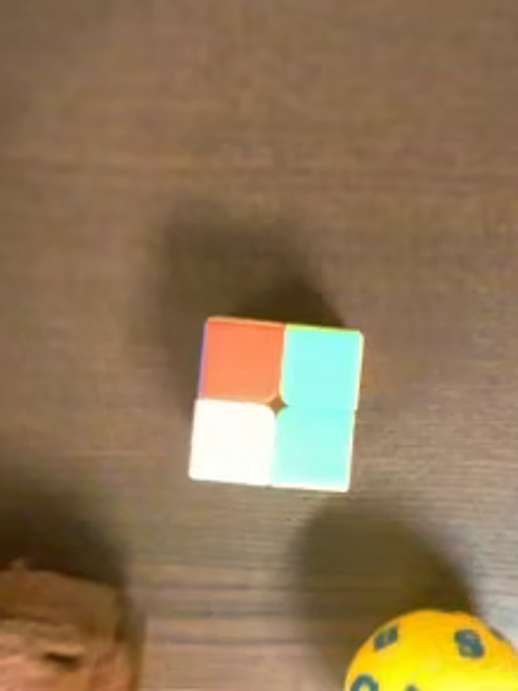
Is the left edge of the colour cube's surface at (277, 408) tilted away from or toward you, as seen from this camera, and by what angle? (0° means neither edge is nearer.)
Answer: 0°
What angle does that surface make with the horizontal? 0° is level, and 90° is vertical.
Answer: 0°
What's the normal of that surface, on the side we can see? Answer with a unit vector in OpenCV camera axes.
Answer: [-0.03, 0.03, -1.00]
